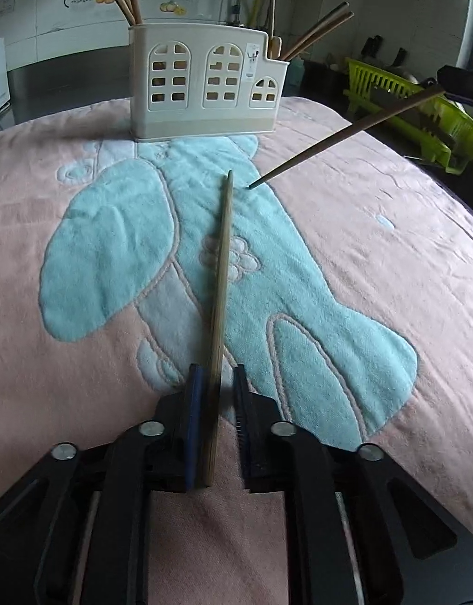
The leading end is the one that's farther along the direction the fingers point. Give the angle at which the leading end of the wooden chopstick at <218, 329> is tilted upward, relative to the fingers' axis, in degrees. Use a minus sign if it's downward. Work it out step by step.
Ends: upper <230, 170>; lower <205, 487>
Axis, lower to upper (right, down, forward): [0.03, -0.80, 0.59]
Fingers: [-0.07, -0.27, 0.96]
Result: 38

